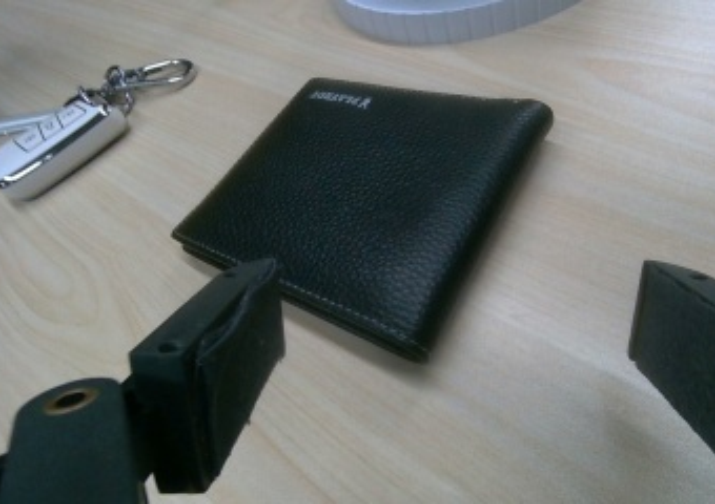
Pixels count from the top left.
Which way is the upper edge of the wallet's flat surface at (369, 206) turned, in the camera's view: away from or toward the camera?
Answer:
Away
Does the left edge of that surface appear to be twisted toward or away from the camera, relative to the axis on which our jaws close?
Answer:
Away
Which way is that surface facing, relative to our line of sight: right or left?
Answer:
Left
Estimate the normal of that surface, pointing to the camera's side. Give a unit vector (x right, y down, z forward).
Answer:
[-0.35, -0.50, -0.79]
